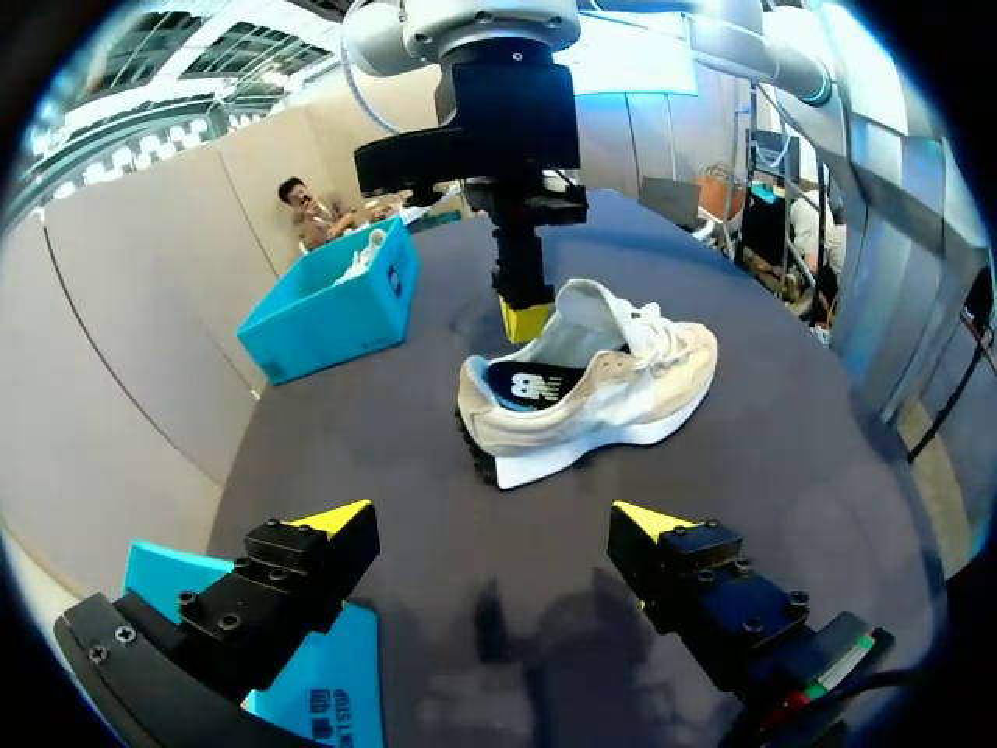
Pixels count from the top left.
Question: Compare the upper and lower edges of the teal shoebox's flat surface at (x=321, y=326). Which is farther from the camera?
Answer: The lower edge

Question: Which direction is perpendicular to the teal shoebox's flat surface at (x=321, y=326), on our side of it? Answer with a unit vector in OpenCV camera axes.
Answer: (0.14, 0.67, -0.73)

